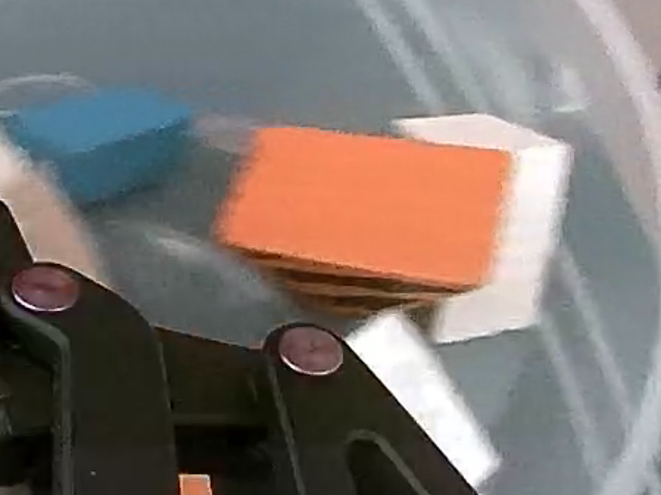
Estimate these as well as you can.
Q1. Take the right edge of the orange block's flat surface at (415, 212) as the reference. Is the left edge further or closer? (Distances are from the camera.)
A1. further

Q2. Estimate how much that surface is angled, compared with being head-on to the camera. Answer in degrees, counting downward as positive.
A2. -18

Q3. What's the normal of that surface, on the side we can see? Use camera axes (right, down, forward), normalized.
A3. [-0.26, -0.28, -0.92]

